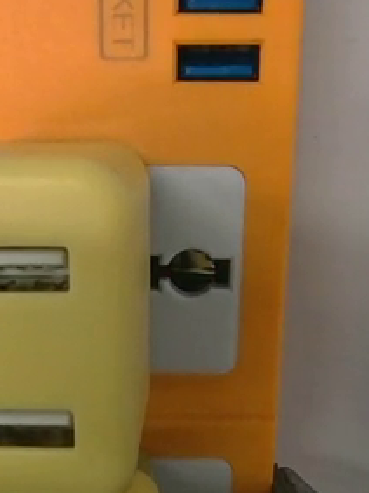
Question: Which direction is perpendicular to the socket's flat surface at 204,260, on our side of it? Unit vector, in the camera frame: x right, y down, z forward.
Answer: [0.02, 0.15, -0.99]

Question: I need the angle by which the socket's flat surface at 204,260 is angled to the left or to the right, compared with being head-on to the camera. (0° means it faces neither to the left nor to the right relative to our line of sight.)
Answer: right by 3°

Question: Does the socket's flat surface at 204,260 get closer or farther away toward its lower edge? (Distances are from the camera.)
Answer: farther away

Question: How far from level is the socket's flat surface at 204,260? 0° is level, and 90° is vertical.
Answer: 5°

